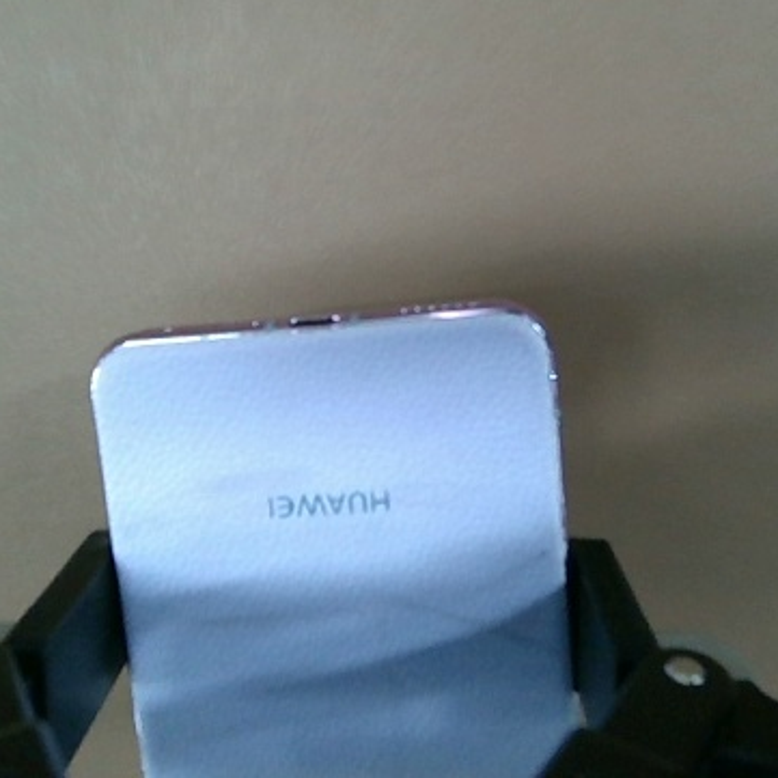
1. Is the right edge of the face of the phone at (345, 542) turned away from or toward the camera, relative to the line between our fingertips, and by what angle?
0°
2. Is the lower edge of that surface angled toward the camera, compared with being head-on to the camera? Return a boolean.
False
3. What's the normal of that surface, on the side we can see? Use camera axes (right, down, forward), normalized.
x=-0.03, y=0.19, z=-0.98
